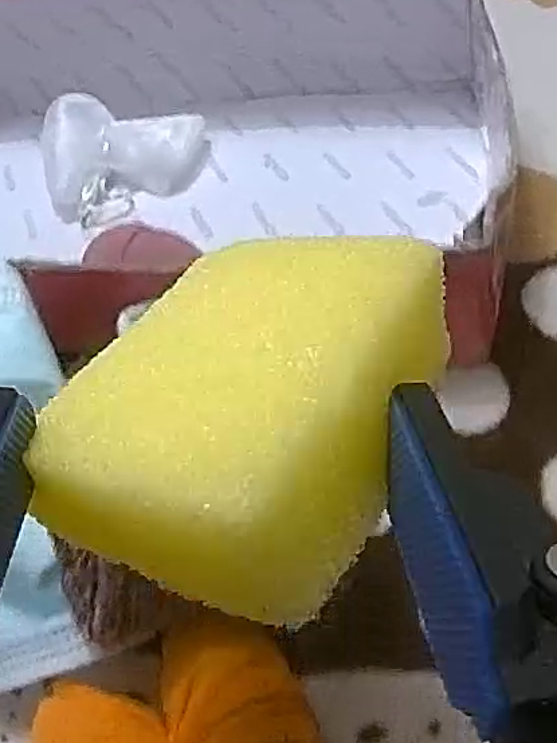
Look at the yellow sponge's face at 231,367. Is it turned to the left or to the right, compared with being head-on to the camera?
left
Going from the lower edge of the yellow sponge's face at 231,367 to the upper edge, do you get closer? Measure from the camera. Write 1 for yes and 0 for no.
0
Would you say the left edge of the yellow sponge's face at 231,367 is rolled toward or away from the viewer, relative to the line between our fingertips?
away
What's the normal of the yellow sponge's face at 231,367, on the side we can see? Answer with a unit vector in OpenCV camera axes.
x=-0.15, y=-0.76, z=-0.64
